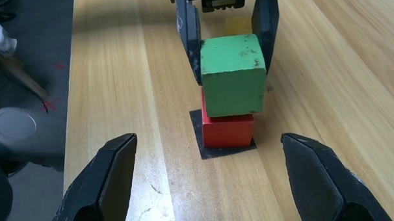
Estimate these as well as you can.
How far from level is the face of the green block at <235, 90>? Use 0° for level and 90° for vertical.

80°

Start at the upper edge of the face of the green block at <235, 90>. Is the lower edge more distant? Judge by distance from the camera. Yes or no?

Yes

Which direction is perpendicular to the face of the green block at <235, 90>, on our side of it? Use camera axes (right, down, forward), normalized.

[0.00, 0.69, -0.73]

